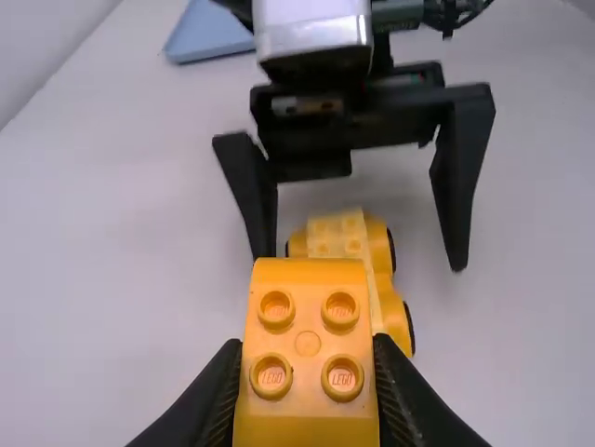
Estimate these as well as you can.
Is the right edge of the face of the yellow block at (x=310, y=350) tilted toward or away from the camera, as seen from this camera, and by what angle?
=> 2° toward the camera
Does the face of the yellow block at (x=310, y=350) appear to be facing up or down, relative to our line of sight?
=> Up
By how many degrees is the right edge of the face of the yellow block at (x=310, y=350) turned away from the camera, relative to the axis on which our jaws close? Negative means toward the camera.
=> -2
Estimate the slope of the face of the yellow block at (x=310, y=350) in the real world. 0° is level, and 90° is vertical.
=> 9°
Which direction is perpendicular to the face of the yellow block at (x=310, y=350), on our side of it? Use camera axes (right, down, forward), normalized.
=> x=-0.06, y=-0.57, z=-0.82
